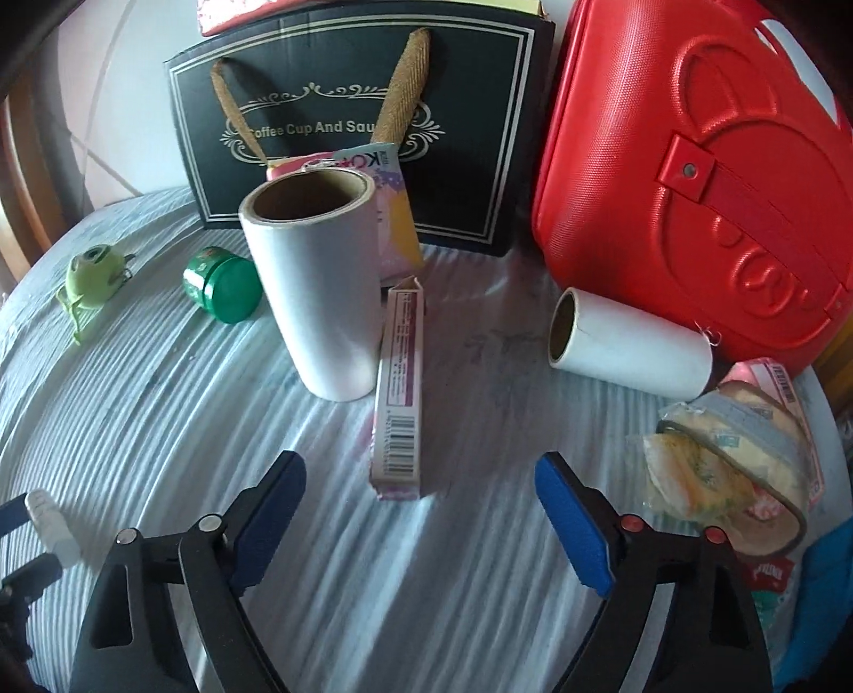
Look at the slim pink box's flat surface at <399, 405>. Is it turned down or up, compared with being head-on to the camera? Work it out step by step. Normal (right, down, forward): (0.06, -0.60, -0.80)
Result: up
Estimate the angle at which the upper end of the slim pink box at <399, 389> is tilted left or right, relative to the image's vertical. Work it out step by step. Ends: upper <406, 279>; lower <393, 499>
Result: 3 degrees right
